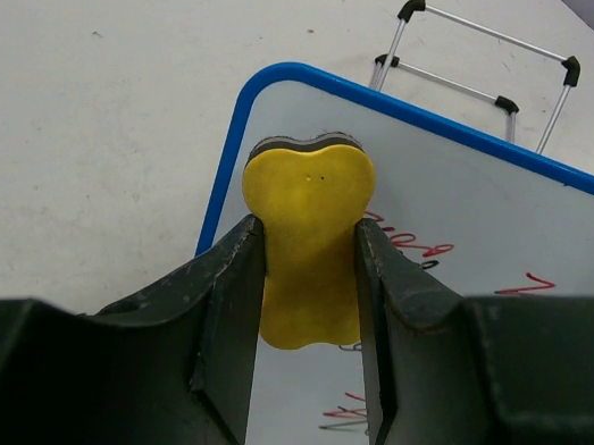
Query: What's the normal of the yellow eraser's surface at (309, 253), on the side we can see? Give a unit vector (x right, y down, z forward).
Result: [0.02, 0.36, -0.93]
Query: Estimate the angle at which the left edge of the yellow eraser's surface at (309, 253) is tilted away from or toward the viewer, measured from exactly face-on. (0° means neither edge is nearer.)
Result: 3° toward the viewer
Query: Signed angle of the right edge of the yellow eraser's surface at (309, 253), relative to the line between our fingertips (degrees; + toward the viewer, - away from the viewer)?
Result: -6
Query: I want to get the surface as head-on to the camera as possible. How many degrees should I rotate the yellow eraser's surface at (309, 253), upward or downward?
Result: turn it 25° upward
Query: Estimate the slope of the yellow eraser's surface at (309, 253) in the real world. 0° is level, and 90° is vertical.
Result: 48°
